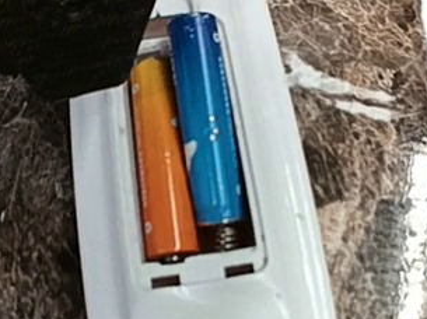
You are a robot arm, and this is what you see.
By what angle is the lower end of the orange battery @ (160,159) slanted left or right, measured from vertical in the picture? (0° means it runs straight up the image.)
Right by 7°.
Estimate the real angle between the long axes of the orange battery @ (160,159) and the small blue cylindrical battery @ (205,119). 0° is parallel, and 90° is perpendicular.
9°.
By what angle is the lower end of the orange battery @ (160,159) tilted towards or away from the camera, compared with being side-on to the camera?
Towards the camera by 21°.
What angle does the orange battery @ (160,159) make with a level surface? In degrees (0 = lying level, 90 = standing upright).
3°.
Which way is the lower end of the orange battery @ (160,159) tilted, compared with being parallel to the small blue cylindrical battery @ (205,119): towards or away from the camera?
Towards the camera.
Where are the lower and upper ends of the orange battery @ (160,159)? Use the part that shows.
(173,261) and (148,58)
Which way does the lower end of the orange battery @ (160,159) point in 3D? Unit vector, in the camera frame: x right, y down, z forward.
x=0.15, y=0.93, z=-0.34
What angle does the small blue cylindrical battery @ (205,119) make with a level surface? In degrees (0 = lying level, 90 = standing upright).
11°.
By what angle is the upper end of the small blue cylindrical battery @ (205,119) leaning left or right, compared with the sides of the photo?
Left by 7°.
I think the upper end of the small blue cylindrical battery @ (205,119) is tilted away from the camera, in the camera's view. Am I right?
Yes.
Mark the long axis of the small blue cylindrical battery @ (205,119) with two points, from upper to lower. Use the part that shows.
(191,13) and (219,225)
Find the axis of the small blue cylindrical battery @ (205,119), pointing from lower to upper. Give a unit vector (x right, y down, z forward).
x=-0.13, y=-0.97, z=0.19
